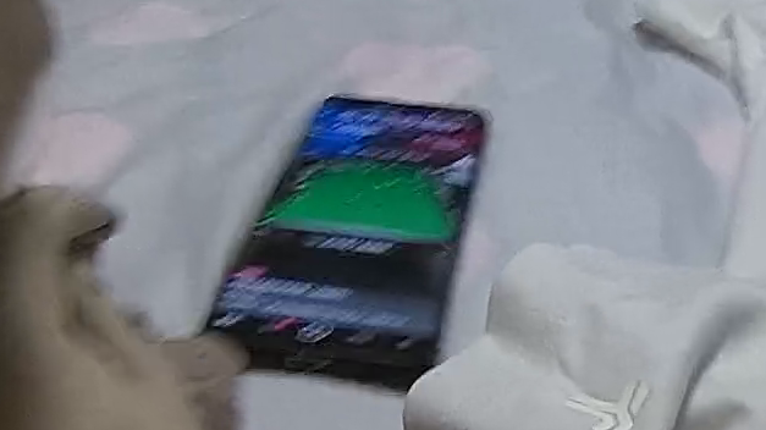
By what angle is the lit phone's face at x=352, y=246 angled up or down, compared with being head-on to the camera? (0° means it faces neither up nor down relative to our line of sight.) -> Up by 54°
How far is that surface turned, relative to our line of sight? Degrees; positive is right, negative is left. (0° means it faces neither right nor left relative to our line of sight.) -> -3
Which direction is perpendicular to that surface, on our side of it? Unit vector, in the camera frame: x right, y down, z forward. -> x=0.00, y=-0.83, z=-0.56
